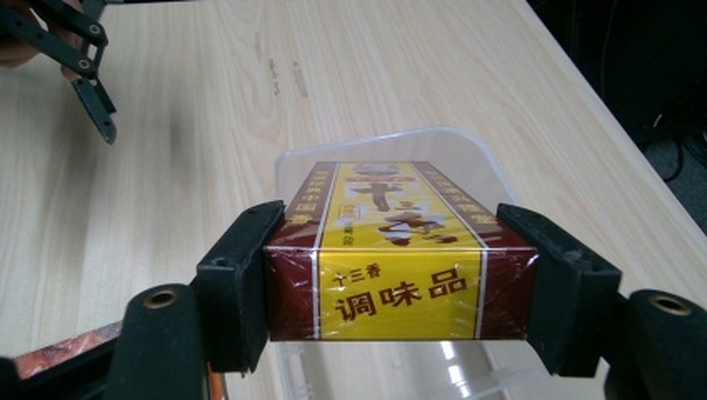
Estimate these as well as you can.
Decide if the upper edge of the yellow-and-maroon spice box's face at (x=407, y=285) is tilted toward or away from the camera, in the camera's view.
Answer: toward the camera
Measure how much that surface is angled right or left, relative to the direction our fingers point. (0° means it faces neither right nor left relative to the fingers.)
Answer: 0 deg
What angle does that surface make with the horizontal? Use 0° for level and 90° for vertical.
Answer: 42 deg
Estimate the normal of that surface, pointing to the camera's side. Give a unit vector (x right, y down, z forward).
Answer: (0.01, 0.21, -0.98)
